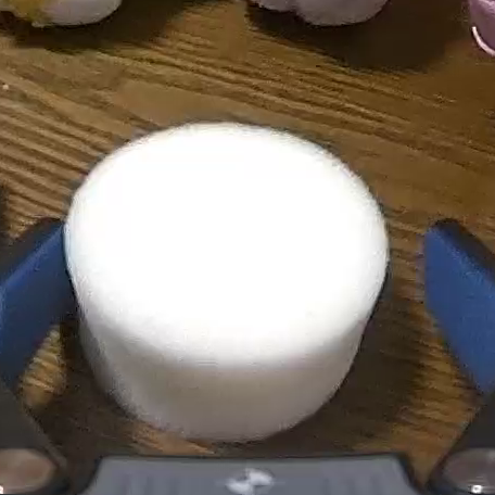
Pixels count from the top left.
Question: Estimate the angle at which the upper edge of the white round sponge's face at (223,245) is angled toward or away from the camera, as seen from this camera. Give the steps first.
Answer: Normal (right, down, forward): (0.06, -0.56, -0.83)
Result: 34° away from the camera

